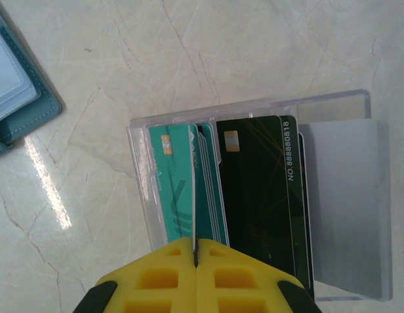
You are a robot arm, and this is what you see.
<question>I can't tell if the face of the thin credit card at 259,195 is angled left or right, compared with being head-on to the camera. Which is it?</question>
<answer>Left.</answer>
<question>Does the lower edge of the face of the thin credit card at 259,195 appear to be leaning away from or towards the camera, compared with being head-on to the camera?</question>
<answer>Away from the camera.</answer>
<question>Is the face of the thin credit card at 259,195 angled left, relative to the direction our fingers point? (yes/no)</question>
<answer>Yes.</answer>
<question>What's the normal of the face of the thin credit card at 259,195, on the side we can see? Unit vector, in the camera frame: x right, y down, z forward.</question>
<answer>(-0.60, 0.22, -0.77)</answer>
